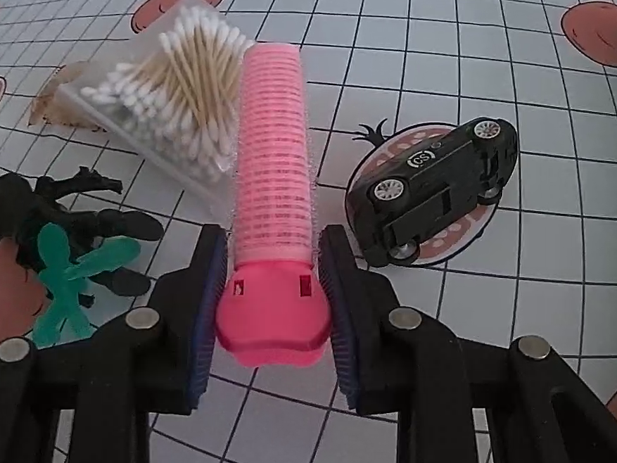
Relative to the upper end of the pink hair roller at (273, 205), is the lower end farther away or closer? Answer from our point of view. Closer
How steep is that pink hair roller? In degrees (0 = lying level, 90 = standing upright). 1 degree
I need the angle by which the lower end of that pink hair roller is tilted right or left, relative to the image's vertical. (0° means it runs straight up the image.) 1 degree right
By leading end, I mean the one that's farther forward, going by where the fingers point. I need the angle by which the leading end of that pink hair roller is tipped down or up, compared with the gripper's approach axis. 36 degrees up
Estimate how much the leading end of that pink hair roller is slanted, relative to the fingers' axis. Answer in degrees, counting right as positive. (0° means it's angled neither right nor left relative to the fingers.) 0
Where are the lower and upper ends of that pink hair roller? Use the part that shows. (276, 366) and (270, 44)
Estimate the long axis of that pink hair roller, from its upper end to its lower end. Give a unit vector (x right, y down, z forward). [0.06, 0.90, -0.42]
